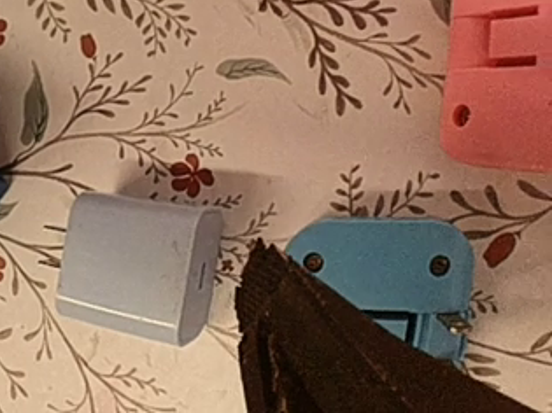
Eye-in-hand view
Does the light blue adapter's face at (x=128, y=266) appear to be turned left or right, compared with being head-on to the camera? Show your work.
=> Normal (right, down, forward): [-0.20, 0.00, -0.98]
Result: left
